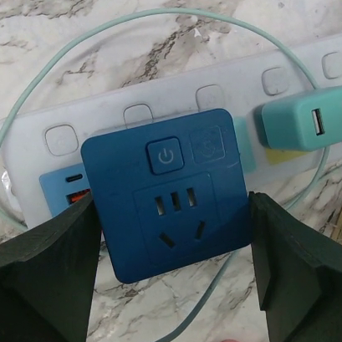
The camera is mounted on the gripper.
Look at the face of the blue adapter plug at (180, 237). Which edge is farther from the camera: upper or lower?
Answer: The lower edge.
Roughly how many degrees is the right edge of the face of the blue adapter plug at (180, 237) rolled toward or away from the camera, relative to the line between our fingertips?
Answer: 12° away from the camera.
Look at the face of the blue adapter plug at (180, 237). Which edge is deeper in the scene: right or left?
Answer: The right edge.
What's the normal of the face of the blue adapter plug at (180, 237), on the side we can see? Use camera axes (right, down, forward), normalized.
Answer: [0.14, 0.10, -0.98]
